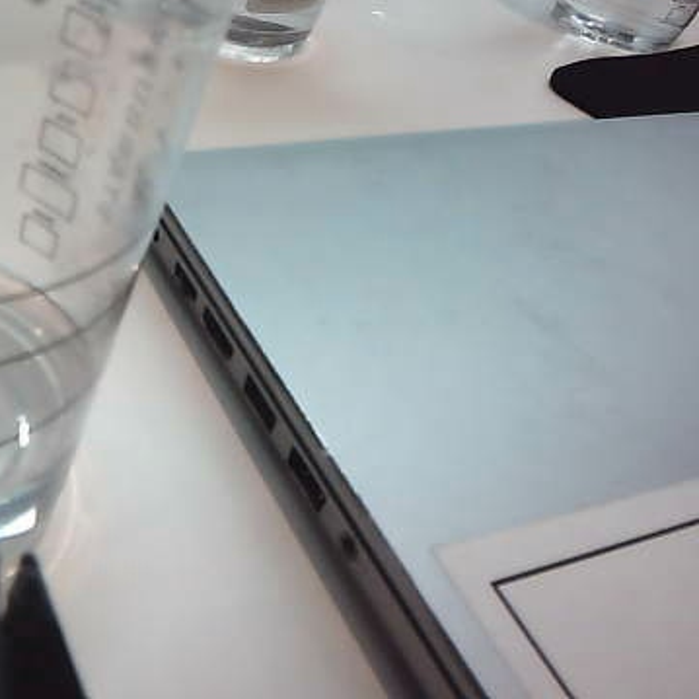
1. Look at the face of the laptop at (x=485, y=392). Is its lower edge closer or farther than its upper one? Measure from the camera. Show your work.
Normal (right, down, forward): [0.32, -0.70, -0.64]
Result: Closer.
